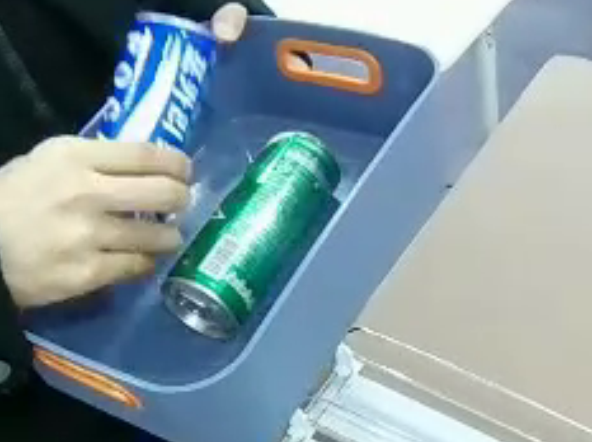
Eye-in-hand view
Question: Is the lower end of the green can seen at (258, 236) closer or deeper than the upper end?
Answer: Closer

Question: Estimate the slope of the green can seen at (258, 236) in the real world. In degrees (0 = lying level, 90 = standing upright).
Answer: 5°

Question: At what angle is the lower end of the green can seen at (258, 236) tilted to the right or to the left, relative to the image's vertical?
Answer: To the left by 32°

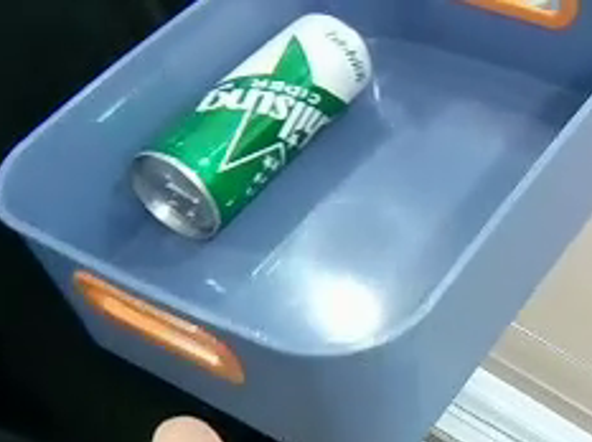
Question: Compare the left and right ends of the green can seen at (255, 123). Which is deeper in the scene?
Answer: The right end

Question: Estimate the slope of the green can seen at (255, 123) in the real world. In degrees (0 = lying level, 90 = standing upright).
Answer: 1°

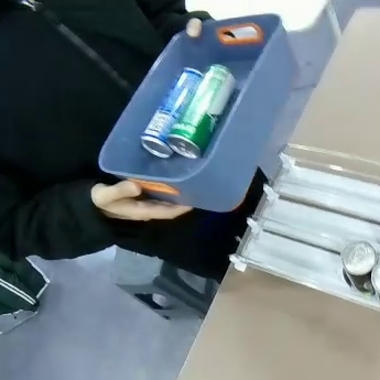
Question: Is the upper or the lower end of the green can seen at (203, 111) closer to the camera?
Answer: The lower end

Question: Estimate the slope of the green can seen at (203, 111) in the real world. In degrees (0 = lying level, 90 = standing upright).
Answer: 0°

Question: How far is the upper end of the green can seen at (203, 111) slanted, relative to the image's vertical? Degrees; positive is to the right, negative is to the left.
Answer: 28

